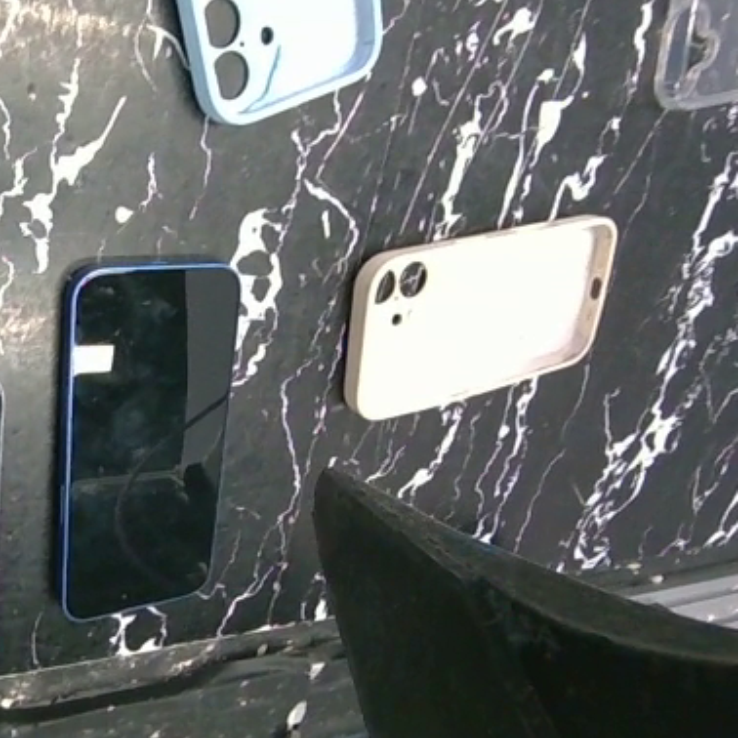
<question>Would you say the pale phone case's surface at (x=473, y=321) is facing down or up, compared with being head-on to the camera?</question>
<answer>Down.</answer>
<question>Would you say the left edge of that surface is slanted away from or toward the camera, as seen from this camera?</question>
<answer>Toward.</answer>
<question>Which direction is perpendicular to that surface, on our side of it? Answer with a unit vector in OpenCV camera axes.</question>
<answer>(0.65, 0.34, -0.68)</answer>
